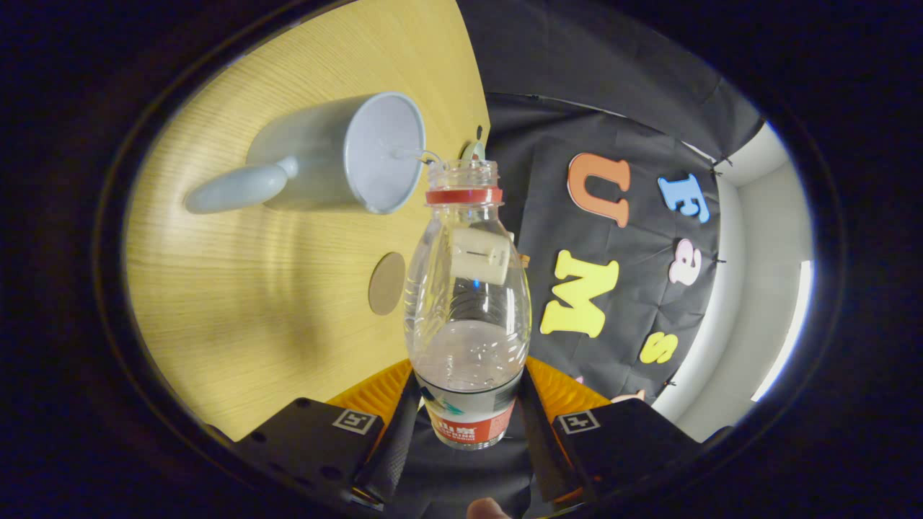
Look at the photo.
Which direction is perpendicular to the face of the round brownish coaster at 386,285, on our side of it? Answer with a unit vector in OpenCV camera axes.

x=0.95, y=0.19, z=-0.26

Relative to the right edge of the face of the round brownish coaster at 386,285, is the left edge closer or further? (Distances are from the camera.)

Closer

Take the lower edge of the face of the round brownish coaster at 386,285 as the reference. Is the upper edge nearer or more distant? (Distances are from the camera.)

Nearer

